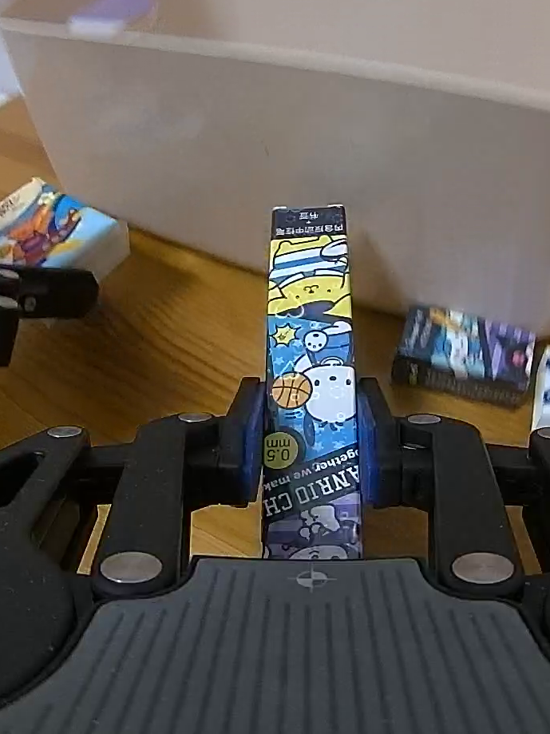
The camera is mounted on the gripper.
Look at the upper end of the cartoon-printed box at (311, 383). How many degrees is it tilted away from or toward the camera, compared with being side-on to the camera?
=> 33° away from the camera.
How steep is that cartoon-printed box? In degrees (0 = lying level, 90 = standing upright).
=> 4°.
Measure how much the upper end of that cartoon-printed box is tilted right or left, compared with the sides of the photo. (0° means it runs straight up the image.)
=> 0°.
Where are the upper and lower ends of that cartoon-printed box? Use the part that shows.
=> (312, 206) and (309, 558)
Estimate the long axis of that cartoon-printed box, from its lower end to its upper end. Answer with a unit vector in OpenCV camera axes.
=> [0.04, -0.85, 0.52]
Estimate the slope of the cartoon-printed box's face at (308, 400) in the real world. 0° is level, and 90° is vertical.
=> 6°.
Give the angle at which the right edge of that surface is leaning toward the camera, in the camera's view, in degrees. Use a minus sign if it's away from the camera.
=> 8
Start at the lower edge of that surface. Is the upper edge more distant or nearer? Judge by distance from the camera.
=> More distant.
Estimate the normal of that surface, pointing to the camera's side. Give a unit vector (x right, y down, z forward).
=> [-0.17, -0.51, -0.84]
